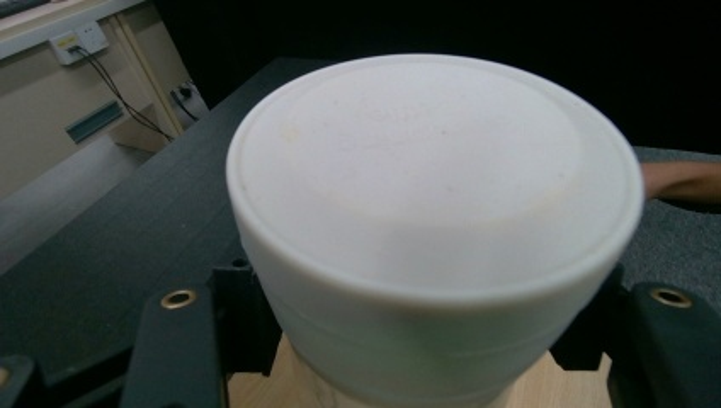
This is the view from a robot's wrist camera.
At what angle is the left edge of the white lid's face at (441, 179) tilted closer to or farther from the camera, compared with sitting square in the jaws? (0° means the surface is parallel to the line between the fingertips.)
farther by 1 degree
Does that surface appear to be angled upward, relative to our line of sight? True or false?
true
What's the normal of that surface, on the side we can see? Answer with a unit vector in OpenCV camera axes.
[-0.02, -0.65, -0.76]
